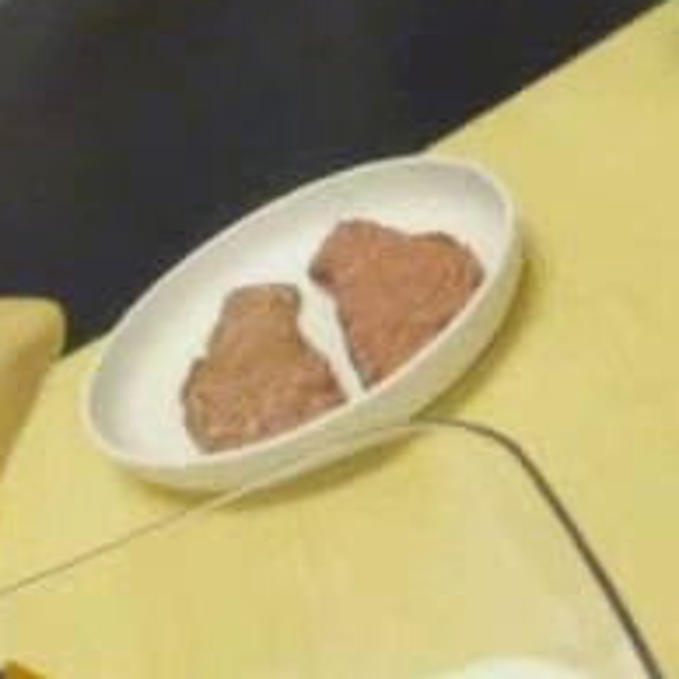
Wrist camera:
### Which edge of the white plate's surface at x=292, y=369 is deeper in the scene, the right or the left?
Left

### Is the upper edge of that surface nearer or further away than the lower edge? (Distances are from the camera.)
Further away

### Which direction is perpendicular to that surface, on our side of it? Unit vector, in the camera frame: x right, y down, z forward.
(-0.44, -0.72, -0.53)

